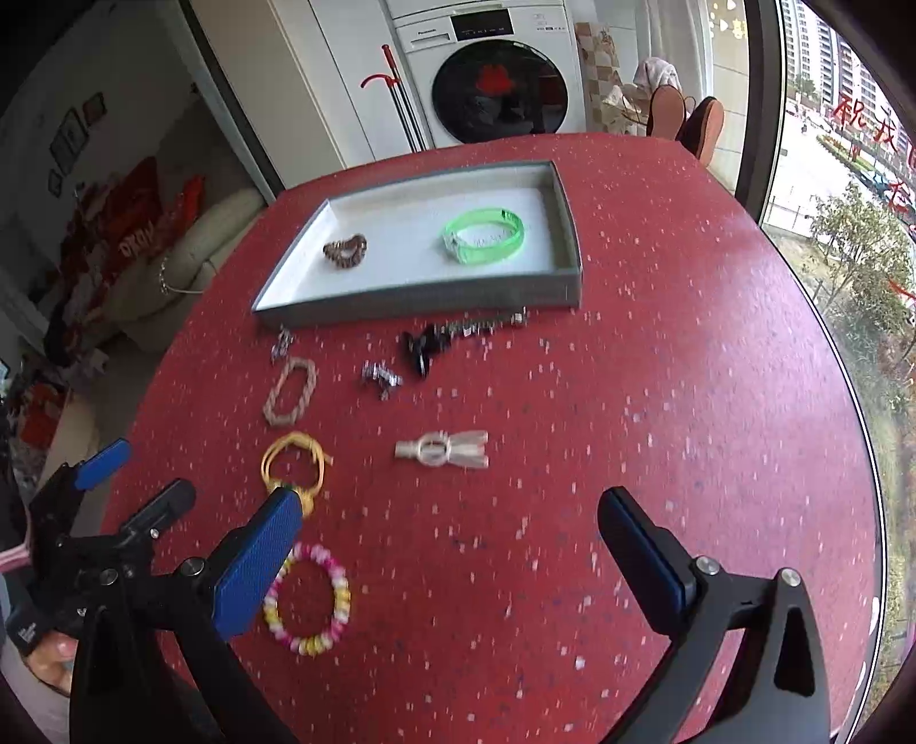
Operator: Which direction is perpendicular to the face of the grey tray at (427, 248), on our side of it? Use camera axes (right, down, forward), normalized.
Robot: x=-0.22, y=-0.56, z=-0.80
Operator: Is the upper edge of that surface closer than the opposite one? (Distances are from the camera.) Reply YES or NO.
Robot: NO
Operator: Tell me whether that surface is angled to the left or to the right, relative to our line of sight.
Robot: to the left
